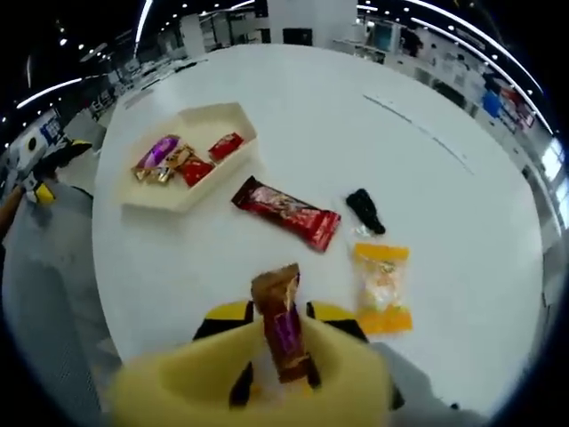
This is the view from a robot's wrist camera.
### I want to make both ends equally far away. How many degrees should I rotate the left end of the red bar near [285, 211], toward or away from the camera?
Turn it toward the camera by 16°

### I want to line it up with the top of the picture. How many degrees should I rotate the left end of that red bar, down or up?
Turn it down by 26°

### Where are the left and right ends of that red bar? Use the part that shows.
[237, 187] and [333, 235]

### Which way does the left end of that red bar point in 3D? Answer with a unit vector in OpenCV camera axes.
(-0.86, -0.43, 0.26)

